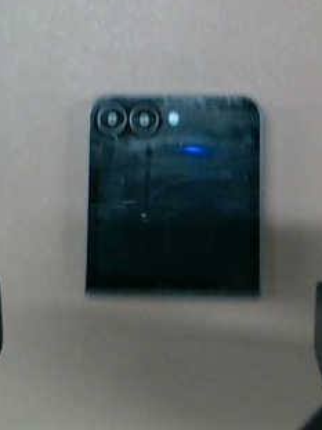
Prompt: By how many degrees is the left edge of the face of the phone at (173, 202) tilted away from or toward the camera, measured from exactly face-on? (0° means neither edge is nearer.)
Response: away from the camera by 3°

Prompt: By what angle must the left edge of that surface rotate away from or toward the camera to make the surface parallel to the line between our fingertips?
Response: 0°

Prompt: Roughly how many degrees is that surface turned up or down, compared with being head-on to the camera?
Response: down by 7°

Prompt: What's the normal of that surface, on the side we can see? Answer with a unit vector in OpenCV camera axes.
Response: x=-0.07, y=0.15, z=-0.99

